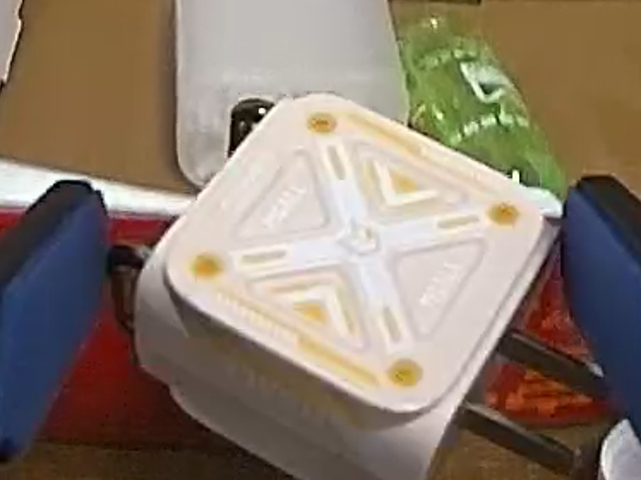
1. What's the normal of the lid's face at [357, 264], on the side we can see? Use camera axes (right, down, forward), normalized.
(0.07, -0.66, -0.75)
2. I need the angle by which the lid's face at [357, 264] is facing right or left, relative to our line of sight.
7° right.
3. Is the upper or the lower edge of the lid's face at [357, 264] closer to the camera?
Lower.
